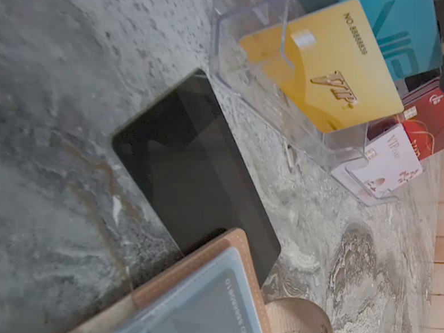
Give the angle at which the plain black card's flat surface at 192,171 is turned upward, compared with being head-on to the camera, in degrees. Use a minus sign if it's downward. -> 7
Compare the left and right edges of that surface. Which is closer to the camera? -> Left.
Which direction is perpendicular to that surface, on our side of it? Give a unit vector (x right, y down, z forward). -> x=0.78, y=-0.08, z=-0.62
